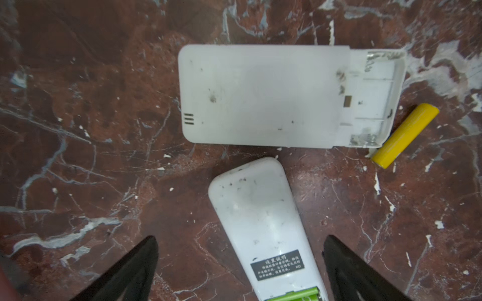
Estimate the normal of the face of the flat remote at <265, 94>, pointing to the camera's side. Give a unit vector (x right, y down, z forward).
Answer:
x=-0.05, y=0.26, z=-0.96
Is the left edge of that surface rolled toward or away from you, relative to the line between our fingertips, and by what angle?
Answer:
away from me by 4°
